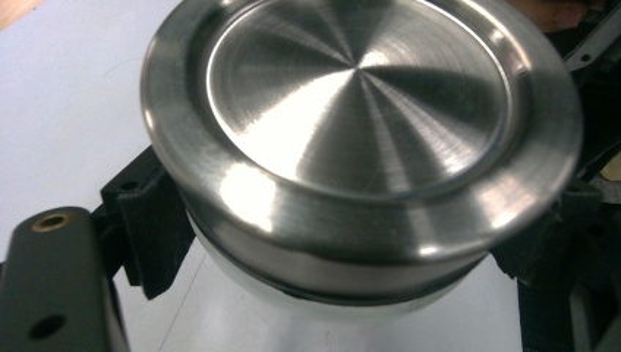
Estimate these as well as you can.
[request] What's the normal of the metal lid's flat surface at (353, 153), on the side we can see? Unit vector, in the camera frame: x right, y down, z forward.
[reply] (0.03, -0.48, -0.88)
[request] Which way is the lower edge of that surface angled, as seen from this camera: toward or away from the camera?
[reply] toward the camera
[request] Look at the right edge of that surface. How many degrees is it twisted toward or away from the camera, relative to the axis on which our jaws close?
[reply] 2 degrees away from the camera
